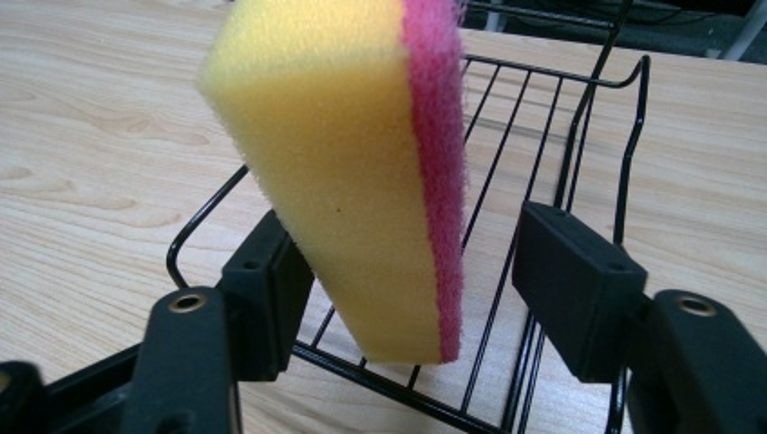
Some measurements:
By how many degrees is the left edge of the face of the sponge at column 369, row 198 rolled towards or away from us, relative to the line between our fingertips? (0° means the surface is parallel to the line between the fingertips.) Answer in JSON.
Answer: {"direction": "away", "degrees": 3}
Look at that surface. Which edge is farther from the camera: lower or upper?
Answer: lower
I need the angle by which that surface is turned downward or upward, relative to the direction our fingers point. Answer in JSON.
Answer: {"direction": "down", "degrees": 35}
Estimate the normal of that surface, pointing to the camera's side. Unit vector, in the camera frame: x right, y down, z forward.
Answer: [-0.04, 0.79, -0.61]
